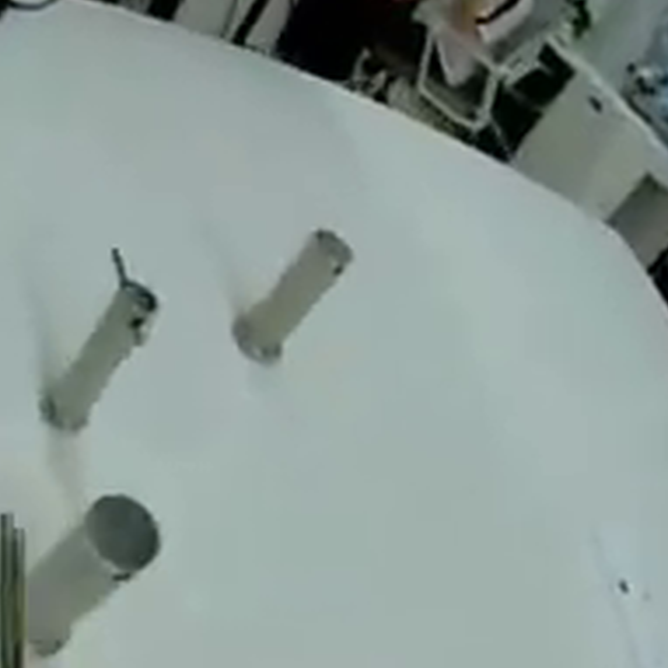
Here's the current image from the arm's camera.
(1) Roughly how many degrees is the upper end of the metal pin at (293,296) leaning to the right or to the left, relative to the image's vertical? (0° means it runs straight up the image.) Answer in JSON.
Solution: {"direction": "right", "degrees": 39}
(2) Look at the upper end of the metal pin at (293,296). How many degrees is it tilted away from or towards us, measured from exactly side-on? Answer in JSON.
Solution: {"direction": "towards", "degrees": 31}
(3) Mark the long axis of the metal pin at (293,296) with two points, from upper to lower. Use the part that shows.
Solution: (340,238) and (245,353)
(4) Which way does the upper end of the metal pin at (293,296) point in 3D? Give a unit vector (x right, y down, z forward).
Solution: x=0.59, y=-0.62, z=-0.51
